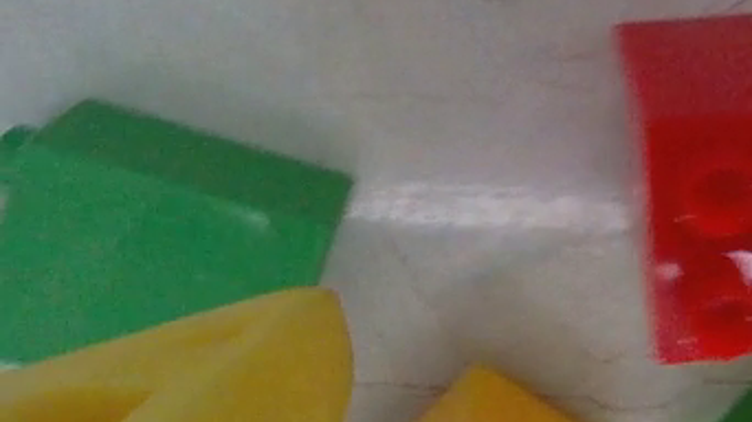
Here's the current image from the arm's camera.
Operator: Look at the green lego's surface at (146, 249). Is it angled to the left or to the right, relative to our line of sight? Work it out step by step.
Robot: Normal (right, down, forward): [-0.15, 0.45, -0.88]
Result: to the left
